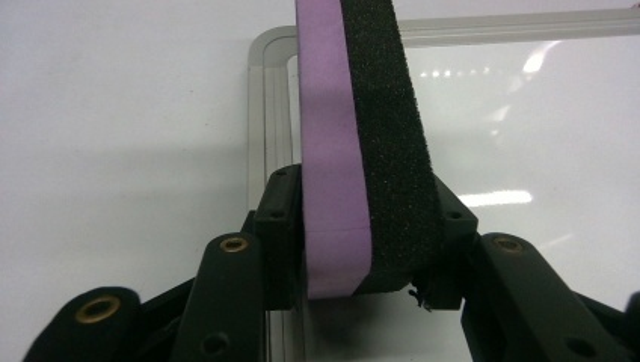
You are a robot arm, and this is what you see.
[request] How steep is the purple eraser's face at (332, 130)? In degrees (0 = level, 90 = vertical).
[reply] 0 degrees
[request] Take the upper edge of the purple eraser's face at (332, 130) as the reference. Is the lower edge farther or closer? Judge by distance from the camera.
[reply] closer
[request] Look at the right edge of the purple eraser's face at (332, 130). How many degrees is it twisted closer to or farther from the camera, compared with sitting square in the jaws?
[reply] 2 degrees closer to the camera
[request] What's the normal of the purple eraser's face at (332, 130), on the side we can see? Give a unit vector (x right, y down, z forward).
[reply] (-0.04, -0.44, -0.90)
